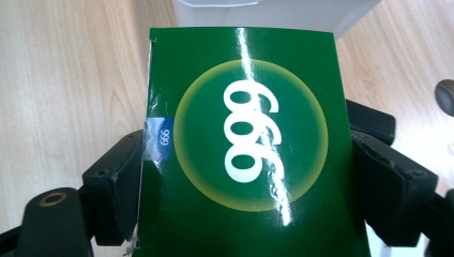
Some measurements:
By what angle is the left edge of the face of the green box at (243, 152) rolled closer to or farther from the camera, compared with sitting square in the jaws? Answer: 2° closer to the camera.
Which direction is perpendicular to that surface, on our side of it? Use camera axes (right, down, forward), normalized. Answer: (0.05, -0.20, -0.98)
